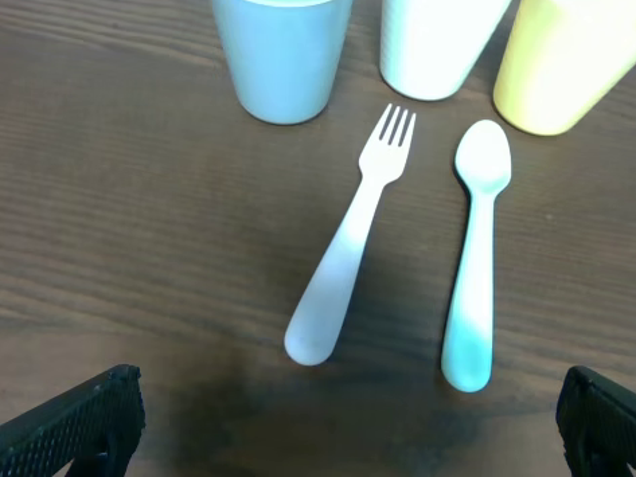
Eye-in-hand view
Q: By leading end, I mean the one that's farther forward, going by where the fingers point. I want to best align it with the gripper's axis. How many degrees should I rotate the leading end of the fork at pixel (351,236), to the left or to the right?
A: turn it 21° to the left
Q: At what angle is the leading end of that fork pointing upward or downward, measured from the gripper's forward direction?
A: 30° upward
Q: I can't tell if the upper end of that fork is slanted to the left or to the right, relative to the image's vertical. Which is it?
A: to the right
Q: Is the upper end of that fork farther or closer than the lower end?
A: farther
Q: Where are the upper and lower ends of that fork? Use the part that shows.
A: (402,108) and (301,364)
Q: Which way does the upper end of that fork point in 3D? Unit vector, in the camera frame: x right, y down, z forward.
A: [0.35, -0.79, 0.51]
